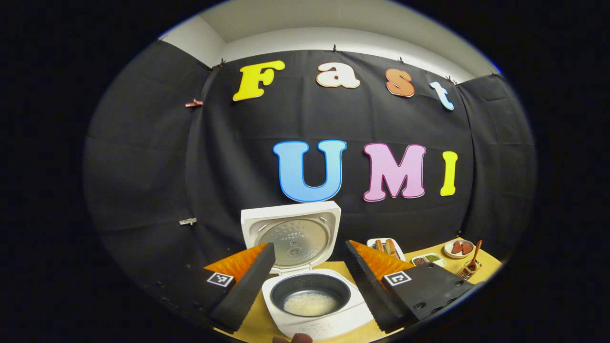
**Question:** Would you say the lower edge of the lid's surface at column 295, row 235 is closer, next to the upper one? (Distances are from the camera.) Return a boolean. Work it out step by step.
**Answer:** Normal (right, down, forward): x=0.36, y=0.25, z=-0.90
Result: False

